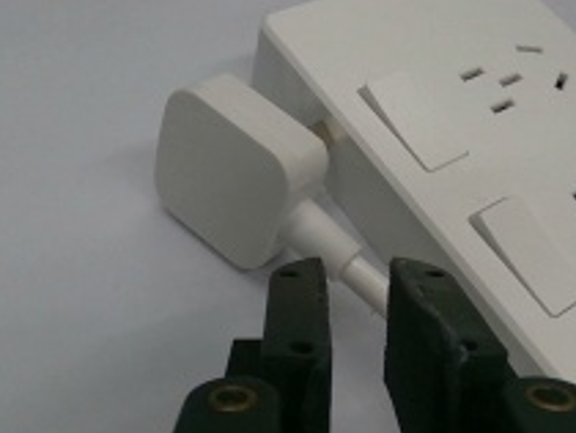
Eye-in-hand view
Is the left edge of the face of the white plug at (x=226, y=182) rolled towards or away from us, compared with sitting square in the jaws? Away
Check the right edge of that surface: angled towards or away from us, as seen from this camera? Towards
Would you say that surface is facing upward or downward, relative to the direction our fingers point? Down
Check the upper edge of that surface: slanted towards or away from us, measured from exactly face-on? Towards
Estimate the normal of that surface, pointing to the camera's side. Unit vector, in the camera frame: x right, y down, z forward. (-0.58, 0.42, -0.70)
